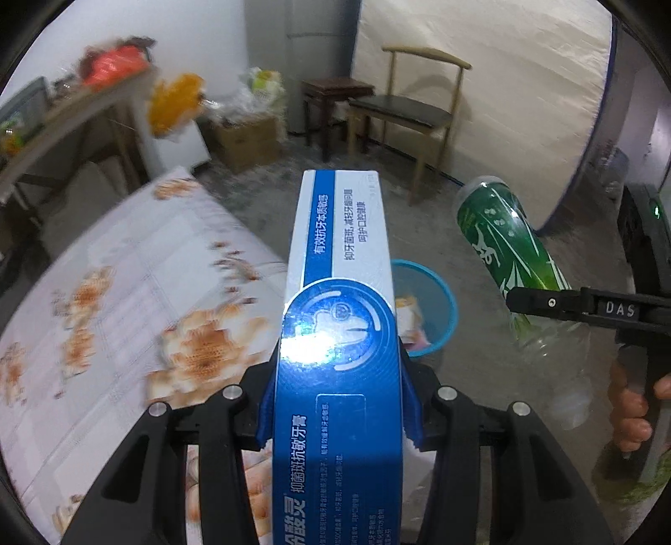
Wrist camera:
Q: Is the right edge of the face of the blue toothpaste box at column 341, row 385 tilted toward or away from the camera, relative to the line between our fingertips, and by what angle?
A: Toward by 2 deg.
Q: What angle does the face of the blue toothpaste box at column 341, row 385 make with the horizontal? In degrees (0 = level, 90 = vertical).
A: 3 deg.
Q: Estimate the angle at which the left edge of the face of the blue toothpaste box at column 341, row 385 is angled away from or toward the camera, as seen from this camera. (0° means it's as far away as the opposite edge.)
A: 0 deg.
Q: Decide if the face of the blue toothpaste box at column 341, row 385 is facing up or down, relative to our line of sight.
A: Up.
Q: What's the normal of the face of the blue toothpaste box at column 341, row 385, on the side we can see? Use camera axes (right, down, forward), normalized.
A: [-0.01, -0.60, -0.80]
